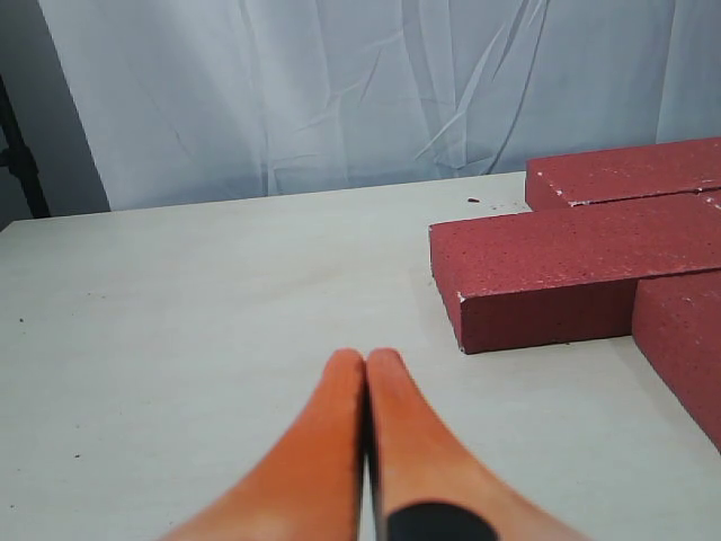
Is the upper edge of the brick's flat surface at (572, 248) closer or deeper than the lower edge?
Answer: Deeper.
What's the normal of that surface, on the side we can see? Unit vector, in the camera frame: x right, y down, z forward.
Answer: (-0.09, -0.85, -0.51)
